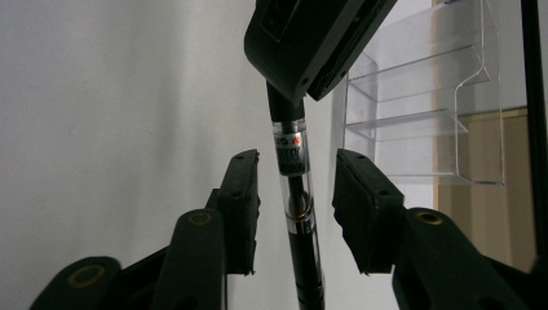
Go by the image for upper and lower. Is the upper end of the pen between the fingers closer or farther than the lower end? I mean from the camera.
closer
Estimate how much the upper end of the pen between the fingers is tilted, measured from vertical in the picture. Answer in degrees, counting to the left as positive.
8
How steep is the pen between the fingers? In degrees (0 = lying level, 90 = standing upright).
8°
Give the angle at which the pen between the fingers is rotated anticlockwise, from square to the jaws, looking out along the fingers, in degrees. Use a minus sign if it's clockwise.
9
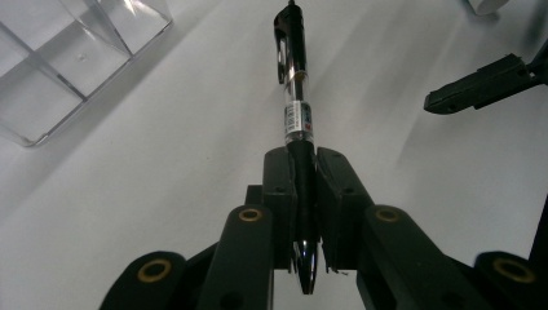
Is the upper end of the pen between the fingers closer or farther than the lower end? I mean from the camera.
farther
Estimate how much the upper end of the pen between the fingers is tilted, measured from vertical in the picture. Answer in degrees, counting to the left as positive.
4
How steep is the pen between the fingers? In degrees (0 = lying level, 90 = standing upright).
4°
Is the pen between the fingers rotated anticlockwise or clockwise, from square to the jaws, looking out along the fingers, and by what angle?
3° anticlockwise
